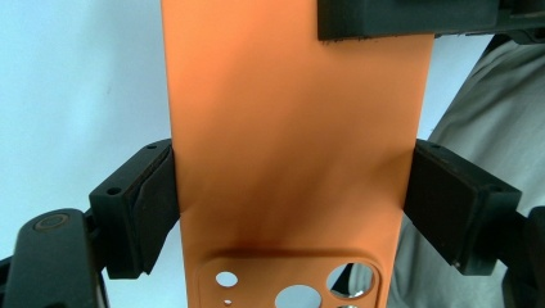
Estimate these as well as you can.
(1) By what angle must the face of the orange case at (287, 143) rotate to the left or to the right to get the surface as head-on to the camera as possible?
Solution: turn it left by 4 degrees
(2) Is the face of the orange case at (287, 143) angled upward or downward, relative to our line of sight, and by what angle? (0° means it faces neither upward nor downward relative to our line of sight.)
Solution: down by 14 degrees
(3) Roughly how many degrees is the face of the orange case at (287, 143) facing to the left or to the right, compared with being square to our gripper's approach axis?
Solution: right by 1 degree
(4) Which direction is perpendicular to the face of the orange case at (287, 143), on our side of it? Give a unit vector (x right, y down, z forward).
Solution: x=0.01, y=0.27, z=-0.96
